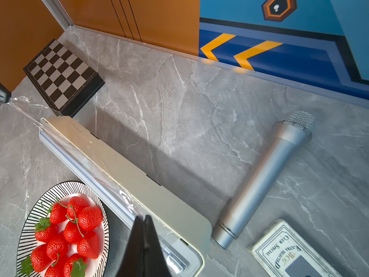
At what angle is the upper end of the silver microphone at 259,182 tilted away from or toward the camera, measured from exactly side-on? 15 deg away
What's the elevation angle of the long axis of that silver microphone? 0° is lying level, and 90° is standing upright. 4 deg
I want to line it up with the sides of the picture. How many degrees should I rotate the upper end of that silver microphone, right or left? turn it 32 deg left
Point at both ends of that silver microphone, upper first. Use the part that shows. 304,111 and 219,244
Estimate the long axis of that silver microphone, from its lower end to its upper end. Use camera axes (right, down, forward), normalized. [0.57, -0.80, 0.20]
